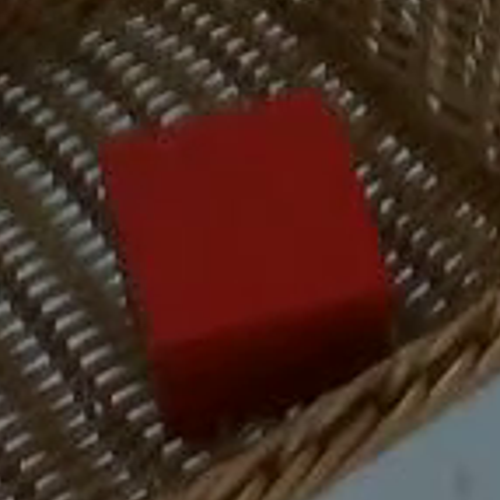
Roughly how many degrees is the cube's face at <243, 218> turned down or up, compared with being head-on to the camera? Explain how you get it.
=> Normal (right, down, forward): [-0.13, -0.51, -0.85]
Result: 32 deg up
